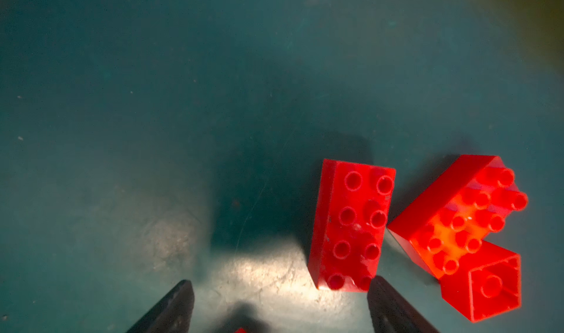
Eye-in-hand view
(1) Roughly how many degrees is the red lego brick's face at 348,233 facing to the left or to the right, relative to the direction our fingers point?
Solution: 5° to the right
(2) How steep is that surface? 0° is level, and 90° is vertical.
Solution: 4°
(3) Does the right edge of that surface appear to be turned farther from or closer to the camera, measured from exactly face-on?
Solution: farther from the camera
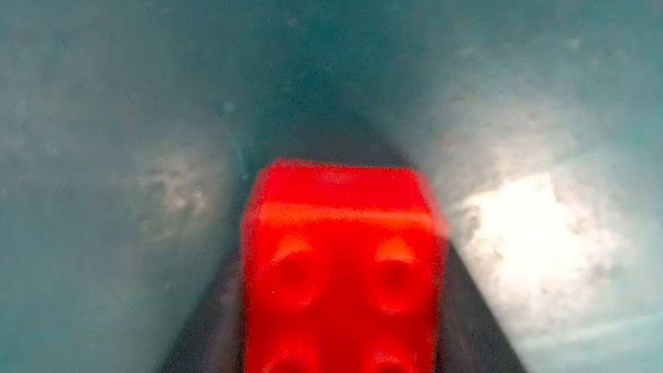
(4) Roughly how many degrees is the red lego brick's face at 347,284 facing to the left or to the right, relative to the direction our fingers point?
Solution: 2° to the right
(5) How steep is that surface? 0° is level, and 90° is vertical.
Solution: 9°
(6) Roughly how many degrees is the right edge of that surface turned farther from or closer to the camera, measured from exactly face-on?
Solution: 5° farther from the camera
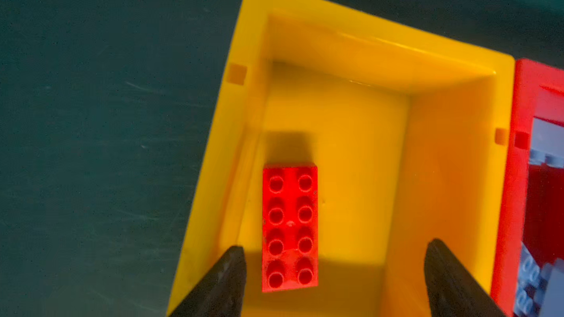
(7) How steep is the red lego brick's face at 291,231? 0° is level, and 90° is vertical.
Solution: 1°
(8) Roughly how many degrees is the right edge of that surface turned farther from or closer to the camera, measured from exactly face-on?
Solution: 3° farther from the camera
